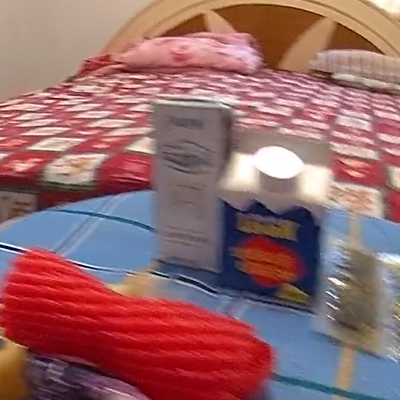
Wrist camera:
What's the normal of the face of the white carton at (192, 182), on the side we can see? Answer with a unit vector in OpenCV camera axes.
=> [-0.33, 0.30, -0.89]
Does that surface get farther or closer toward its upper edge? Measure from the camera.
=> closer
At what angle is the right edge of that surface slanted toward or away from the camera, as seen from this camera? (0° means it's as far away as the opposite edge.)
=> 21° toward
